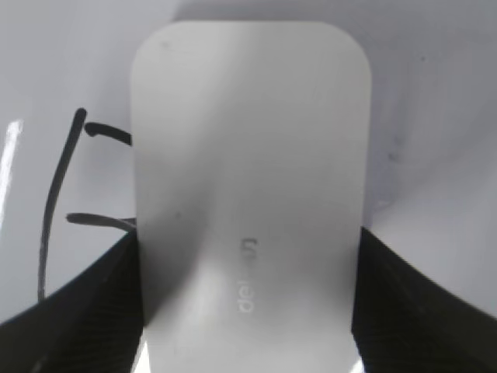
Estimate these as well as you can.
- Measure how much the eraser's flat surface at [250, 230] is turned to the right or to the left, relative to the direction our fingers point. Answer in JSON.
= {"direction": "left", "degrees": 2}
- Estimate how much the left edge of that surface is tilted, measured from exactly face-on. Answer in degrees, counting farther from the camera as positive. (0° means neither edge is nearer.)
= 0
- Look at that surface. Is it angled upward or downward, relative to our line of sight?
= Down.
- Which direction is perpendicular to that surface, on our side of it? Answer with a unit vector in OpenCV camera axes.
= [-0.01, 0.26, -0.97]
